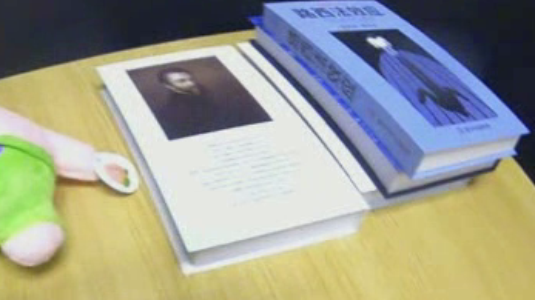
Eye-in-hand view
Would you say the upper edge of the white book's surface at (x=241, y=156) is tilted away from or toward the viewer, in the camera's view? Away from the viewer
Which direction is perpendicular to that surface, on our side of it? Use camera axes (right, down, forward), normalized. [0.13, -0.71, -0.69]
